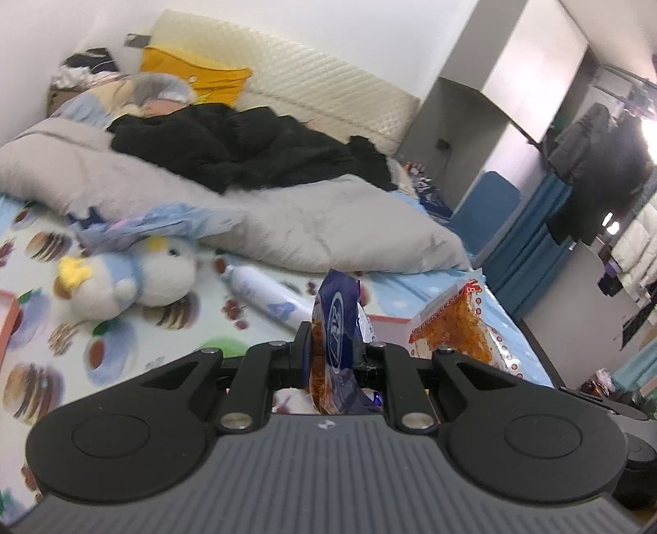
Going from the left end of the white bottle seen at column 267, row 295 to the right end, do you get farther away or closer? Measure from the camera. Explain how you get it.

Ends: right column 309, row 321; left column 225, row 267
Axis, left to right (right, down, forward): (0.86, 0.50, -0.09)
Result: closer

